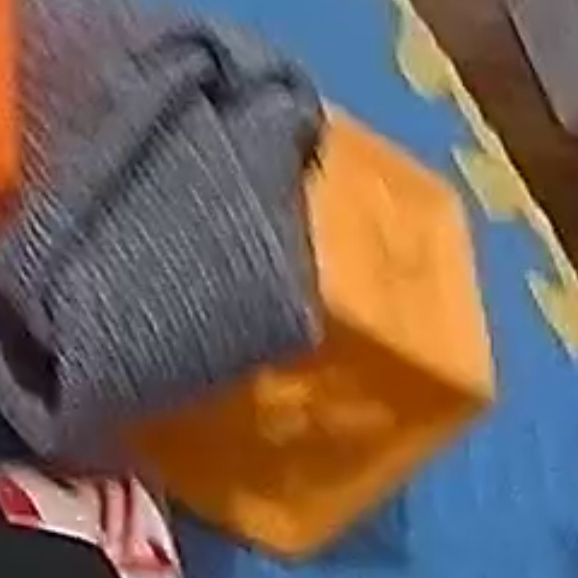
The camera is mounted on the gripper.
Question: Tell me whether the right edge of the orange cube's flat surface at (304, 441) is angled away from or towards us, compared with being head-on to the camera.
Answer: Away

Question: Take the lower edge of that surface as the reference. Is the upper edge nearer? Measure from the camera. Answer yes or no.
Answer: Yes

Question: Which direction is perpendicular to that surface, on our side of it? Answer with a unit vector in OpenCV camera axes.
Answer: x=0.10, y=0.71, z=-0.70

